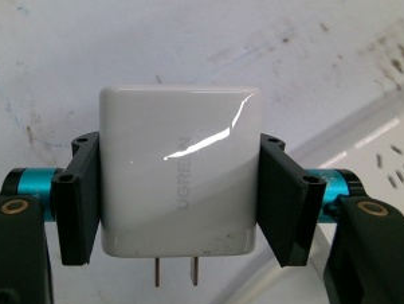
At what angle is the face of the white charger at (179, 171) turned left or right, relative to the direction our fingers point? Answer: 2 degrees right
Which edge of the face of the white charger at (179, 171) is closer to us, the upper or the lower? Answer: The upper edge
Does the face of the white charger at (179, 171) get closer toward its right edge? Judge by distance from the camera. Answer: No
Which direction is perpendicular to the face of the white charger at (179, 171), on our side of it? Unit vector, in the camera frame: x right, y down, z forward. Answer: (0.21, 0.08, -0.97)
